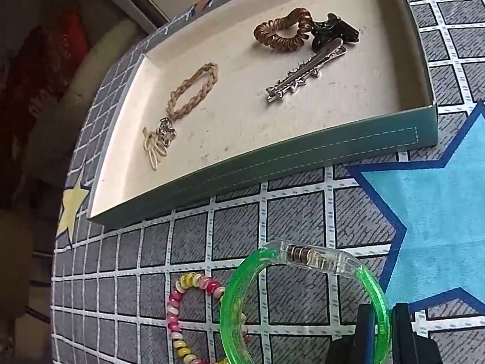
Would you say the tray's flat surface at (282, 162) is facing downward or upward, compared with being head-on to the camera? down
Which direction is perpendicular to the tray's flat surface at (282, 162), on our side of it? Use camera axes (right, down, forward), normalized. x=-0.03, y=0.91, z=-0.41
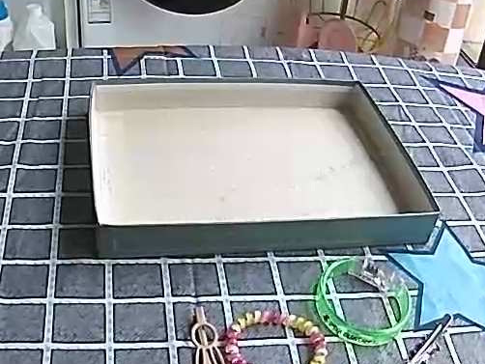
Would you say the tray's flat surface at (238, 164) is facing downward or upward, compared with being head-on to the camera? up
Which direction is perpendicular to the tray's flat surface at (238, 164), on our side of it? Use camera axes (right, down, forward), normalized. x=0.13, y=-0.76, z=-0.64
